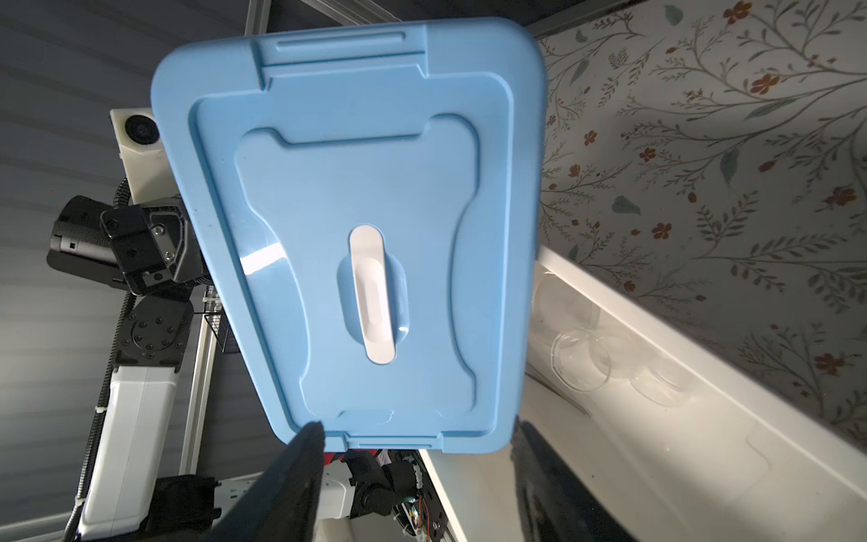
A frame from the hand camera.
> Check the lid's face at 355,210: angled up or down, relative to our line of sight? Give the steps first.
Normal (right, down, forward): (-0.01, 0.44, -0.90)
Result: Down
